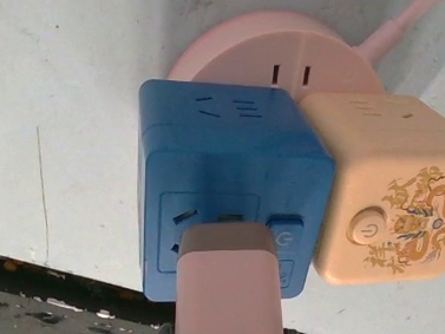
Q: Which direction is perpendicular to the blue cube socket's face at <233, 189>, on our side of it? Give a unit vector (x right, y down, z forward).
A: x=0.15, y=0.43, z=-0.89
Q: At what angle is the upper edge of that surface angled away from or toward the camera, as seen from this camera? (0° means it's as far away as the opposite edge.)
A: Toward the camera by 29°
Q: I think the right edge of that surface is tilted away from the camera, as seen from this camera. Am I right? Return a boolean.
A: True
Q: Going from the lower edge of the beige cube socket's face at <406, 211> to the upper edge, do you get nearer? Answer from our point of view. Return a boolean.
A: True
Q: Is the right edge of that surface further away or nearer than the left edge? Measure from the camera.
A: Further away
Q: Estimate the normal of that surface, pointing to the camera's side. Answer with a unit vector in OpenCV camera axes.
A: x=0.21, y=0.45, z=-0.87
